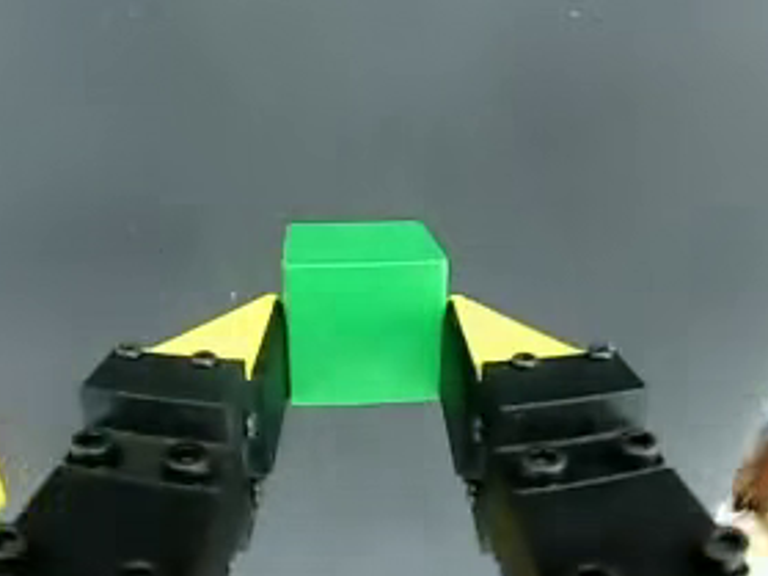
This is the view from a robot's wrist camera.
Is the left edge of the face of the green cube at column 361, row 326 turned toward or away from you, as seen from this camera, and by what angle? 2 degrees toward.
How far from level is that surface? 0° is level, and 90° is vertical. 5 degrees.
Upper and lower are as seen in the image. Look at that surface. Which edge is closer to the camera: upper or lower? Upper.
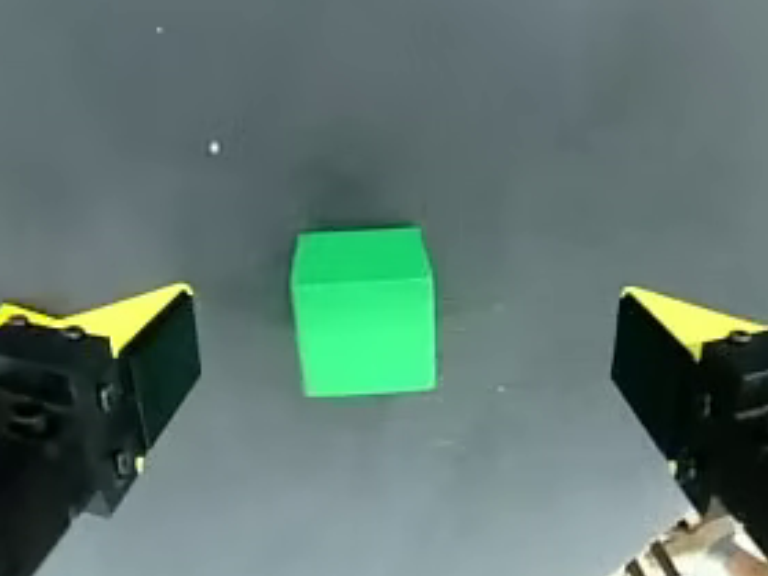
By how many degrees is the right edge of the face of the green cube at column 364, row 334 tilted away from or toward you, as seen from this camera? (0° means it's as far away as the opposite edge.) 2 degrees away.
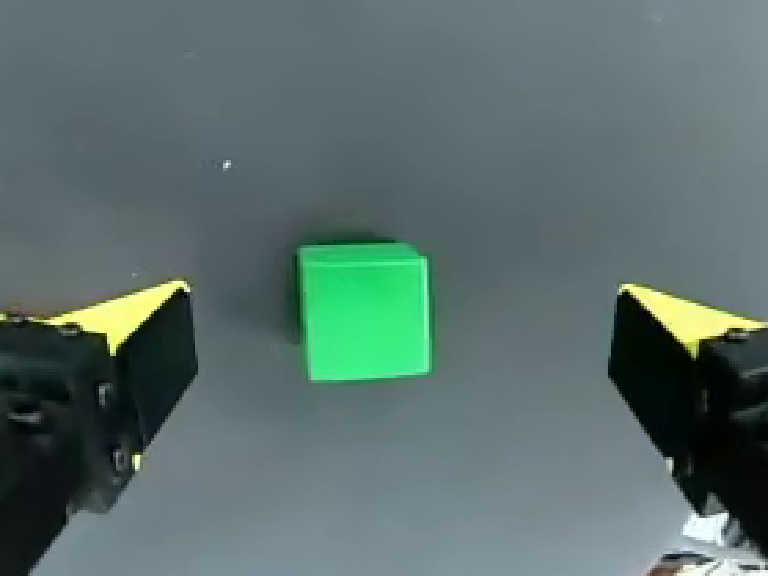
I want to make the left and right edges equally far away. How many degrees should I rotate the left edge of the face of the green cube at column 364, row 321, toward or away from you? Turn it 8 degrees away from me.
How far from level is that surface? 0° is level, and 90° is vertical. 0 degrees.
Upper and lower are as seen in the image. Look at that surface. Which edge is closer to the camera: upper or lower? Upper.
